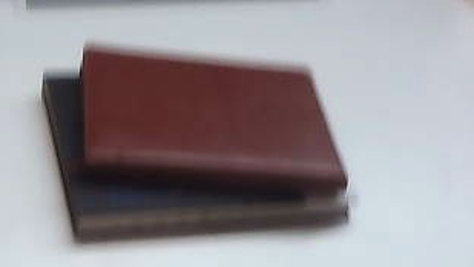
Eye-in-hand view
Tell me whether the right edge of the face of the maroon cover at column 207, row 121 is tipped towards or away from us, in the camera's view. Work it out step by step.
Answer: Normal (right, down, forward): x=0.27, y=-0.72, z=-0.64
Result: Away
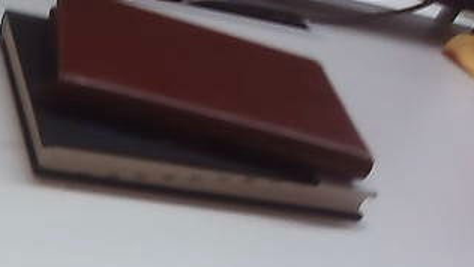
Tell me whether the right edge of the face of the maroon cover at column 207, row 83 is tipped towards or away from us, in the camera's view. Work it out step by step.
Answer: Normal (right, down, forward): x=0.42, y=-0.81, z=-0.41
Result: Away
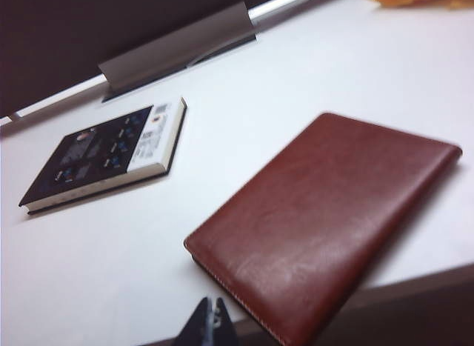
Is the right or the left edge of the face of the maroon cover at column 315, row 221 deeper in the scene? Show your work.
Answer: Normal (right, down, forward): x=-0.37, y=-0.68, z=-0.63
Result: Left
